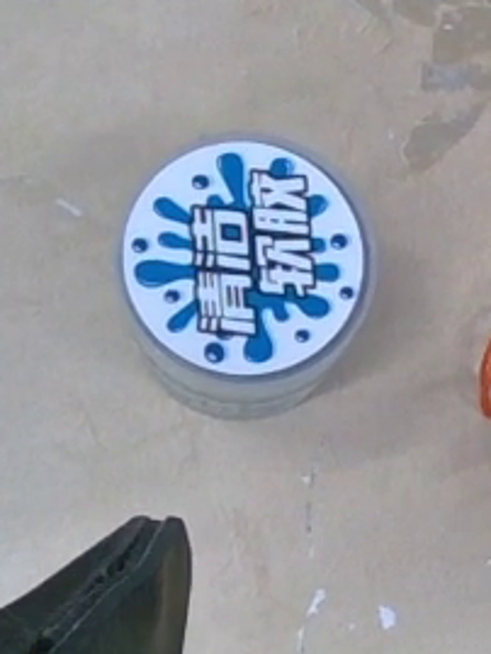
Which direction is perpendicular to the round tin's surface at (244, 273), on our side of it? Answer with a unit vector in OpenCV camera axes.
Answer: [0.02, -0.18, -0.98]
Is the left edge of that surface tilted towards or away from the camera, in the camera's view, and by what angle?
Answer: Towards the camera by 1°.
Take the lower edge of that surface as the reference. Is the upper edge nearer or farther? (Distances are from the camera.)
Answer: Farther.
